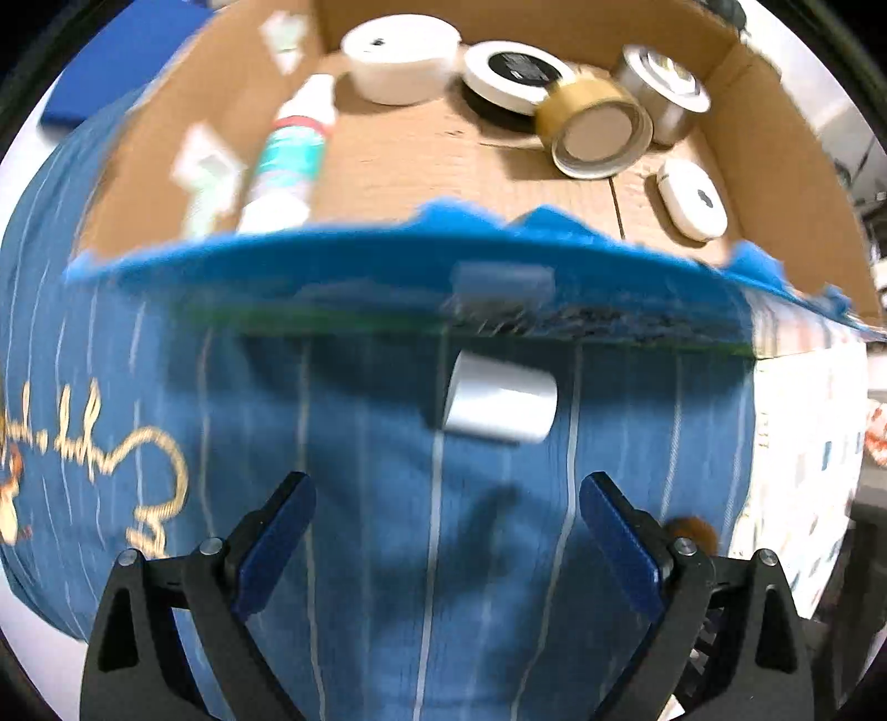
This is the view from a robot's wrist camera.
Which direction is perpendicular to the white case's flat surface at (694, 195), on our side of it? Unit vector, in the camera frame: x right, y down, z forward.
(-0.05, -0.05, -1.00)
